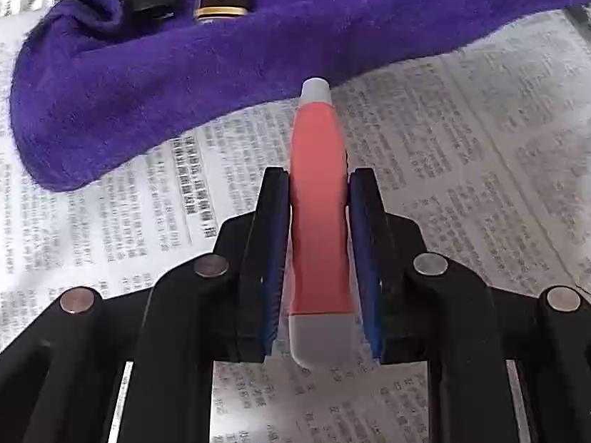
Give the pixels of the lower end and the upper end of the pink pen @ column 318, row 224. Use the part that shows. column 320, row 368 and column 315, row 78
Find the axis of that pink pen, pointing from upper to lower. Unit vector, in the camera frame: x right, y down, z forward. (0.00, 0.98, -0.19)
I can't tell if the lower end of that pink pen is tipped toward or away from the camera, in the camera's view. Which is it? toward
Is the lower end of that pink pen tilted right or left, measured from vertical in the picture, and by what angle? 1 degree right
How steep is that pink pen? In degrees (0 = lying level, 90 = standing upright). 7 degrees
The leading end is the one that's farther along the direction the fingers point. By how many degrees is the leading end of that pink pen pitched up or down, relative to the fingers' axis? 44 degrees up
